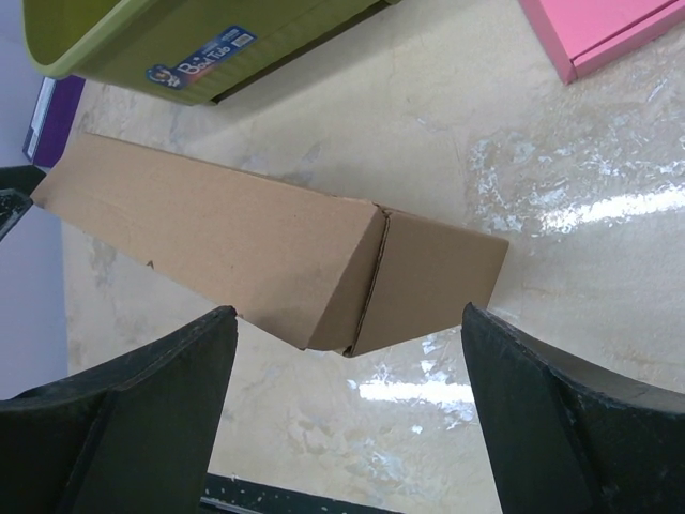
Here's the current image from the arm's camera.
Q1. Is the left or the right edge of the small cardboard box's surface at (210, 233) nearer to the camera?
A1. Right.

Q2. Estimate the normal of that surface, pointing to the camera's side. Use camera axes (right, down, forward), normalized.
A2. x=-0.47, y=-0.32, z=-0.82

